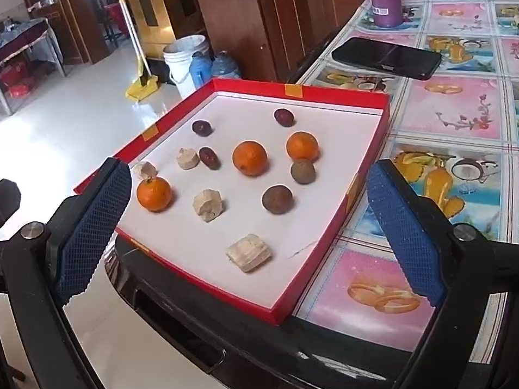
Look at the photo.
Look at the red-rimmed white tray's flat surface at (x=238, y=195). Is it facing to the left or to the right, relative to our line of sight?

left

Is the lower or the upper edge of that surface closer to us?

lower

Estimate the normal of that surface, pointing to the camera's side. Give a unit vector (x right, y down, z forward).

(-0.21, -0.67, -0.71)

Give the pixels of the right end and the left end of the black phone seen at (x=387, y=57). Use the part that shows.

(x=440, y=69) and (x=332, y=47)

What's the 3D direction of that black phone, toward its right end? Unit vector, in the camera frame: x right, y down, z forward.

(0.71, 0.43, -0.56)

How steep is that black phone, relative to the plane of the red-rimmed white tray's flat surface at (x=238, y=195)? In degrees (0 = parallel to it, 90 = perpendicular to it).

2°

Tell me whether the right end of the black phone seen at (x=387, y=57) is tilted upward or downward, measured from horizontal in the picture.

down

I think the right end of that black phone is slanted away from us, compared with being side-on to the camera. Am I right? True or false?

false

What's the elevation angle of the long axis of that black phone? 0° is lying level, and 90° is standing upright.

0°

